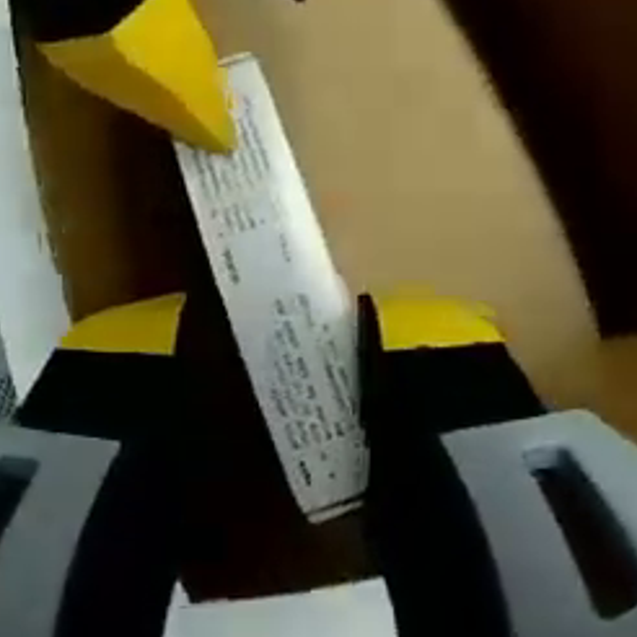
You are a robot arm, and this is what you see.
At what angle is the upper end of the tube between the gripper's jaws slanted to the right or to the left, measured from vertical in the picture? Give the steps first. Ends: upper <219, 61>; lower <347, 515>
Result: Left by 16 degrees
